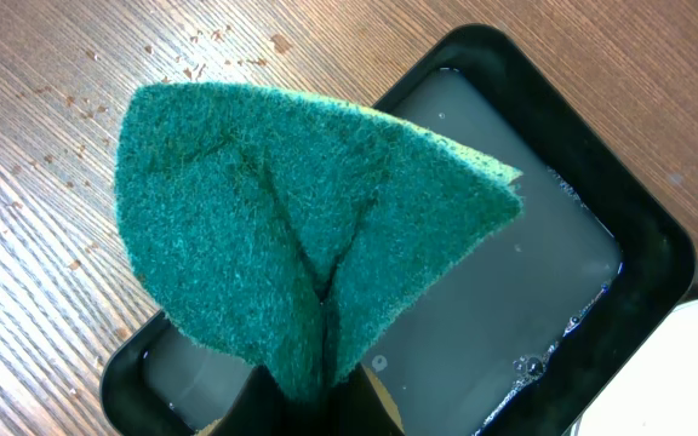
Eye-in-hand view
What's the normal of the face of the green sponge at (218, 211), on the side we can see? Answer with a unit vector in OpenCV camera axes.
[-0.06, 0.14, -0.99]

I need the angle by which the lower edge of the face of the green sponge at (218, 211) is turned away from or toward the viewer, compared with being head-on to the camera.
away by 8°

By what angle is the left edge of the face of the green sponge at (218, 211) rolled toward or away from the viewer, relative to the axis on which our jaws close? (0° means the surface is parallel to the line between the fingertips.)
away by 9°

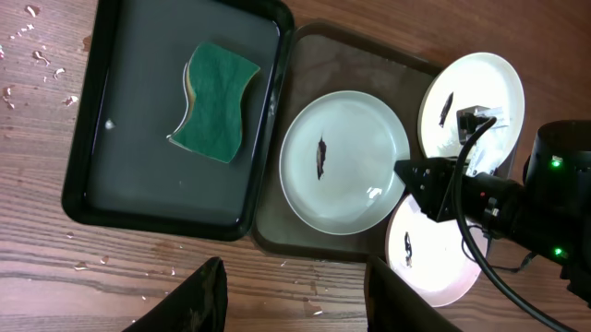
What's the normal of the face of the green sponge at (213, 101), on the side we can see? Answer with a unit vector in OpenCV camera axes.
[0.32, 0.09, -0.94]

